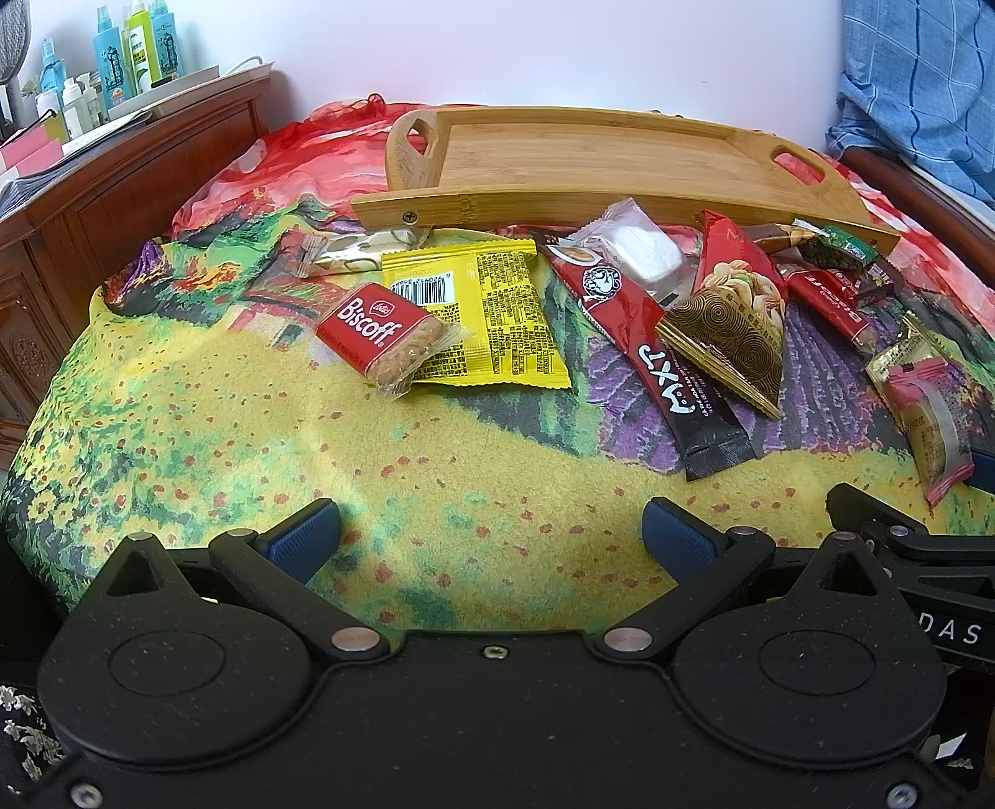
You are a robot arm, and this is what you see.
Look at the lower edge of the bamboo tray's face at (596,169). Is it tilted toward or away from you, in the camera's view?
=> Toward.
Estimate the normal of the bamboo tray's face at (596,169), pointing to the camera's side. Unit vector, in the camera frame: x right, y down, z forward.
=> x=-0.01, y=-0.69, z=-0.72
